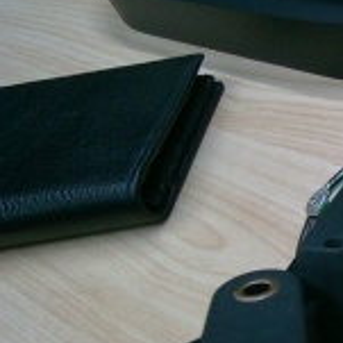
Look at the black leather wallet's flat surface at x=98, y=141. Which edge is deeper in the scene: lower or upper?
The upper edge.
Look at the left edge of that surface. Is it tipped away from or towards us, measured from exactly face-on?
Away from us.
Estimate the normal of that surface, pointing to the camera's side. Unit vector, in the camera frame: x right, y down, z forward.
x=-0.48, y=-0.69, z=-0.54
